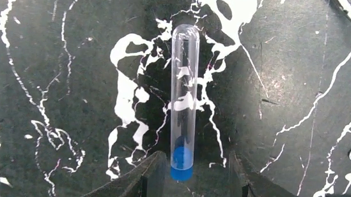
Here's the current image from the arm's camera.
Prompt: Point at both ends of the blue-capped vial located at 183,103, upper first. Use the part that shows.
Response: 186,24 and 181,180

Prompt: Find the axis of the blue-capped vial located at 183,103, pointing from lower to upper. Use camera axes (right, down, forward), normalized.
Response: [0.02, -0.93, -0.36]

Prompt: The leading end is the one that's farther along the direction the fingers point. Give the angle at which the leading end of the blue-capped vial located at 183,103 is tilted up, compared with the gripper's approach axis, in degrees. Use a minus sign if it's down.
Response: 66

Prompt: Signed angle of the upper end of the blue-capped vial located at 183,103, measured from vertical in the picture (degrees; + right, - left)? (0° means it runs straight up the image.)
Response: 2

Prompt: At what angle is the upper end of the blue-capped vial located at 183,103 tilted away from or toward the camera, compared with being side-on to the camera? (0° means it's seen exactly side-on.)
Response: 24° toward.

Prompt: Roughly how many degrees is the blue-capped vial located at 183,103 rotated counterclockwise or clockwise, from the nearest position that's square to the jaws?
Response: 4° clockwise.

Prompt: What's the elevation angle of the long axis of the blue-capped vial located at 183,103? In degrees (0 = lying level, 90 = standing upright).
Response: 4°.

